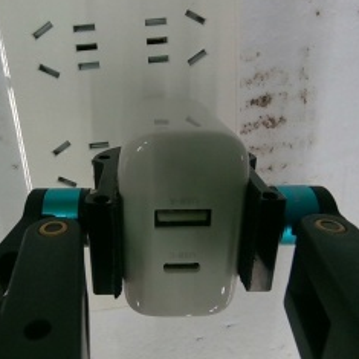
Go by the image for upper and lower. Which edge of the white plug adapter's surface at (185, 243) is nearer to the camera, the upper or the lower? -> the upper edge
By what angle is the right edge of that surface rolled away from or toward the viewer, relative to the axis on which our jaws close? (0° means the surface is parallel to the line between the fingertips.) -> 2 degrees away from the viewer
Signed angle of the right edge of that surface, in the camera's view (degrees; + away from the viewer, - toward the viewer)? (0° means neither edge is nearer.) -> 10
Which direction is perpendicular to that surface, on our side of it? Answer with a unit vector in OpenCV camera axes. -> x=0.15, y=0.31, z=-0.94
